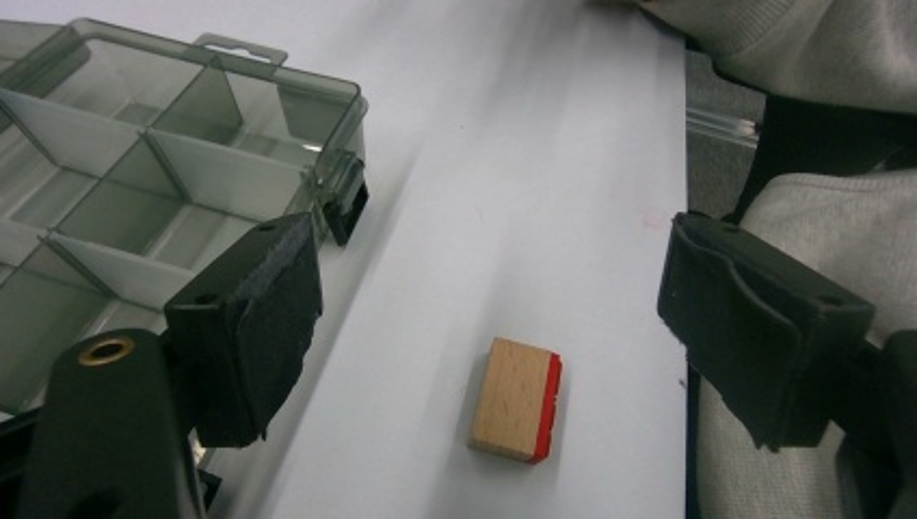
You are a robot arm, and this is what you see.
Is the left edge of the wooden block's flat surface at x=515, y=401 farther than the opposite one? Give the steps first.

Normal (right, down, forward): (0.07, -0.53, -0.84)
Result: No.

